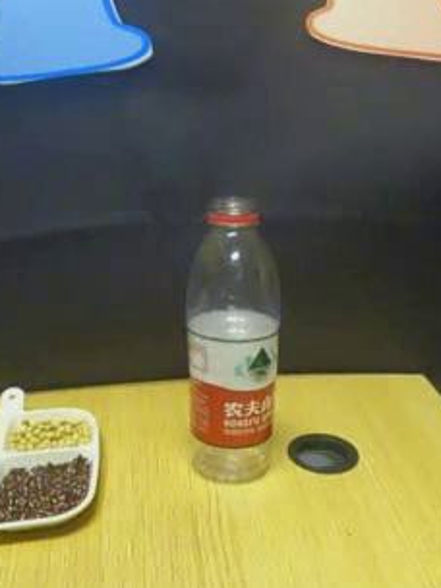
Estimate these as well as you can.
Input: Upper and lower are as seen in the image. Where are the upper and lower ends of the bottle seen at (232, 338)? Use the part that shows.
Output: (225, 197) and (234, 481)
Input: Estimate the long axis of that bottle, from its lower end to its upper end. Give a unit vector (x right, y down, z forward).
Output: [-0.02, -1.00, -0.10]
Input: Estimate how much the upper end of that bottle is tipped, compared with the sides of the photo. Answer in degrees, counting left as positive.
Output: 2
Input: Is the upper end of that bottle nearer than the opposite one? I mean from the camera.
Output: Yes.
